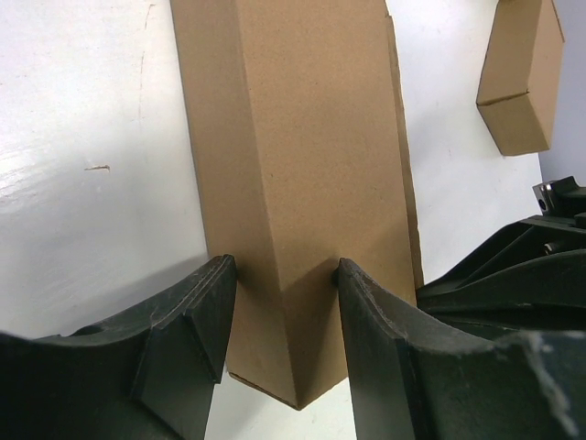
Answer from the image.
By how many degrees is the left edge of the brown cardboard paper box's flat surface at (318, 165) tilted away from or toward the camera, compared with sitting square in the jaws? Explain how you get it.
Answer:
Normal (right, down, forward): (0.65, 0.00, -0.76)
Line between the fingertips: (1.00, 0.01, -0.02)
Result: 42 deg toward
